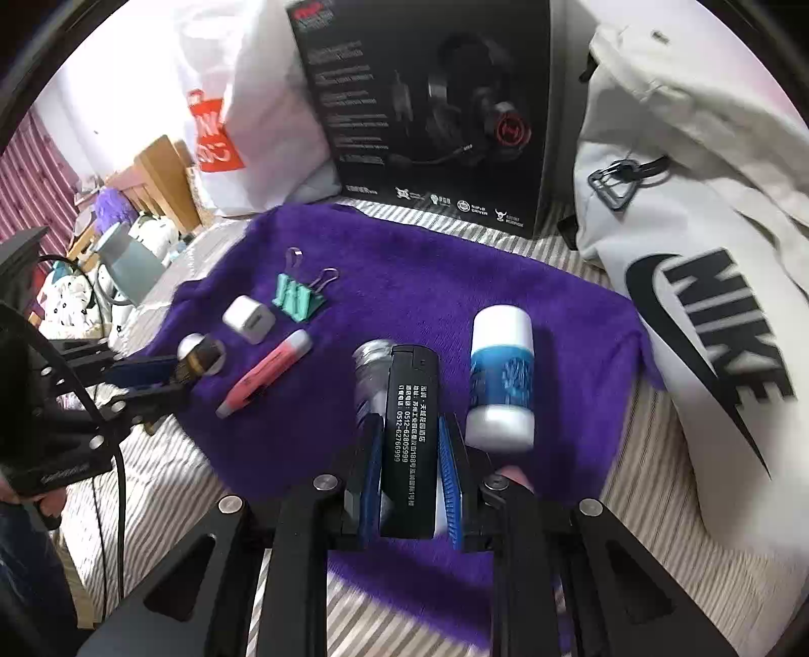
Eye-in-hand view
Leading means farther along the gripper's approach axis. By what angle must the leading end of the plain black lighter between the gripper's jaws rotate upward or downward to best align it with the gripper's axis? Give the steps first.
Ends: upper (413, 344); lower (408, 539)
Axis, lower to upper (right, down, forward): (0.04, -0.85, 0.52)
Fingers: (0.02, -0.21, 0.98)
Result: turn it 47 degrees downward
